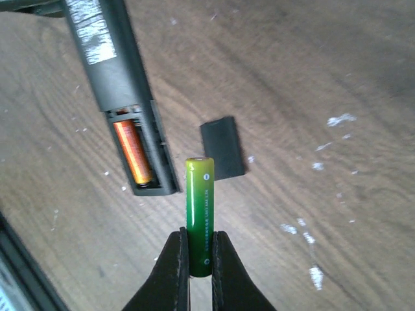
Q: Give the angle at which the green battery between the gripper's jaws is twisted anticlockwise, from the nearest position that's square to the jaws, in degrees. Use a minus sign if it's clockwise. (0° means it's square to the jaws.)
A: 2
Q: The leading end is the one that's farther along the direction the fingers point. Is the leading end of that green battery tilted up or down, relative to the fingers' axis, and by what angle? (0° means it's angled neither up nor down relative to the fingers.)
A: 67 deg up
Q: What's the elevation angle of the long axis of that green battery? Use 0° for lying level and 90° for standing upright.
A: 2 deg
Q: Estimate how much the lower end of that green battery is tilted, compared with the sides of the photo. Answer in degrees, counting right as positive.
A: 1
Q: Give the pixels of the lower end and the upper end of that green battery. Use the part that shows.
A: <201, 277> and <198, 157>
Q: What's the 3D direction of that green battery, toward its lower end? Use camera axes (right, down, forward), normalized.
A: (0.02, 1.00, 0.04)
